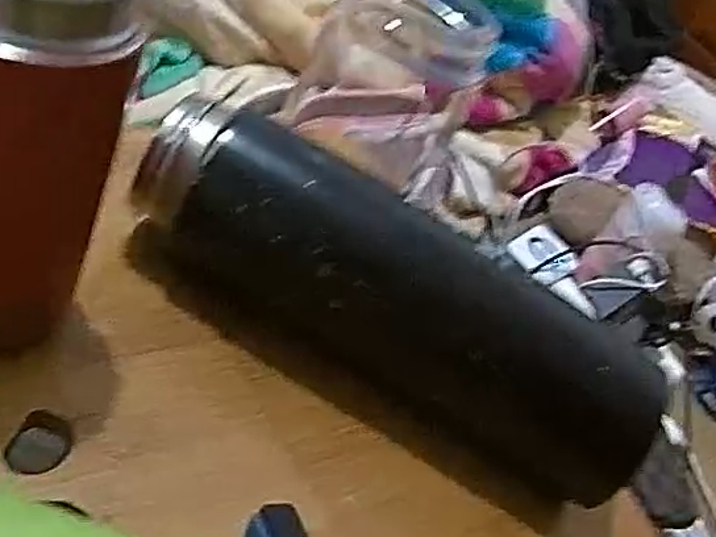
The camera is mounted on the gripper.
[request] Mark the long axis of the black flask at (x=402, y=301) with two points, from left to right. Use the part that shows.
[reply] (x=148, y=146) and (x=643, y=469)
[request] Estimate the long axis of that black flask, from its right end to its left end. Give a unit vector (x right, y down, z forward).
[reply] (-0.85, -0.53, -0.04)
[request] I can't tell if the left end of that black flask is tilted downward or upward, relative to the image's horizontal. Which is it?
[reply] Up
